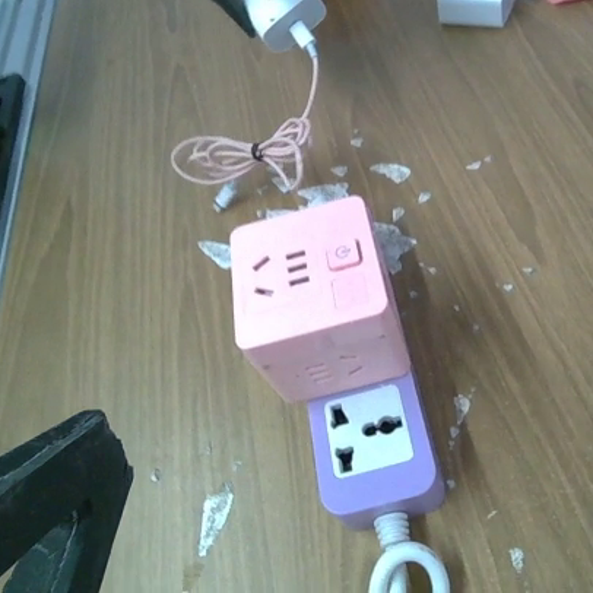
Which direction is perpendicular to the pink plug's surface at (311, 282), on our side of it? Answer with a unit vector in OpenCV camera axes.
(-0.30, -0.49, -0.82)
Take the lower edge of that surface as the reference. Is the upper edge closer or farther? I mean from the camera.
Farther.
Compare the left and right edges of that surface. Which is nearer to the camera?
Right.
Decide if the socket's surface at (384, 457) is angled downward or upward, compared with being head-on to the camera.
Up.
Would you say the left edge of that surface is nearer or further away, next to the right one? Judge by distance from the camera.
Further away.
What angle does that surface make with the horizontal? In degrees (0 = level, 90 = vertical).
0 degrees.
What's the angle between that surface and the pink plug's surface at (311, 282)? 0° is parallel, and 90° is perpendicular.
2 degrees.
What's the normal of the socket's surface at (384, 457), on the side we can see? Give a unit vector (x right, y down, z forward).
(-0.30, -0.52, -0.80)
